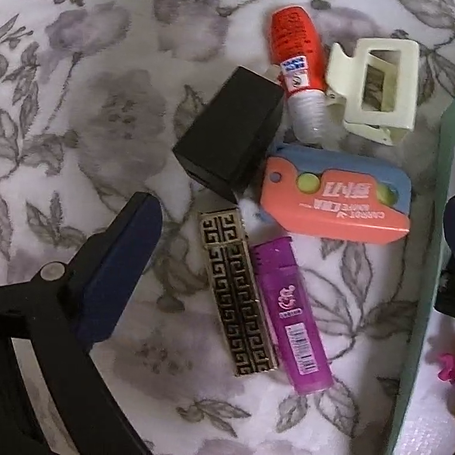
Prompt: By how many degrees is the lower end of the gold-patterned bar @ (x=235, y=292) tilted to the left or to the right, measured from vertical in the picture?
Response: 13 degrees right

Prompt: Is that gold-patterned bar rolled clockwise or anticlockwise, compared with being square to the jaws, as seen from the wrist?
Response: Anticlockwise

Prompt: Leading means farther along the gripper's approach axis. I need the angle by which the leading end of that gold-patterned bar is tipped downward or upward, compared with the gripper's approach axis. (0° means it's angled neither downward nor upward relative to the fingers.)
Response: 50 degrees up

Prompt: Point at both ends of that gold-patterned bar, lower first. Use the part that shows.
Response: (x=257, y=373) and (x=218, y=209)

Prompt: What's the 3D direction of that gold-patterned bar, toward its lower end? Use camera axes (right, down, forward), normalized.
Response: (0.18, 0.98, -0.09)

